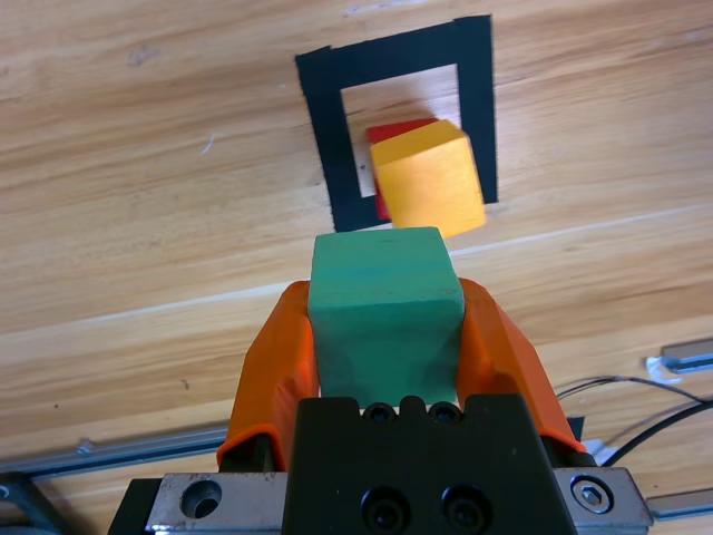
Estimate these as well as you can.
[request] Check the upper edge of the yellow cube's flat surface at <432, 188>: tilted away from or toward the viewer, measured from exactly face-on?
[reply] toward
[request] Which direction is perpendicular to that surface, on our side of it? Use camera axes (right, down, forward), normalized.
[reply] (0.01, 0.47, -0.88)
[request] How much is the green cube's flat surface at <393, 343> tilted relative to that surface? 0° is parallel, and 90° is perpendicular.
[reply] 3°
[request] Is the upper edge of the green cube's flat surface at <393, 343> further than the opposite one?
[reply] nope
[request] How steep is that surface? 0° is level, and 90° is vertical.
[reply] 4°
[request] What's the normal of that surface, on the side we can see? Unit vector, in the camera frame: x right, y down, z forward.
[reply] (-0.01, 0.51, -0.86)
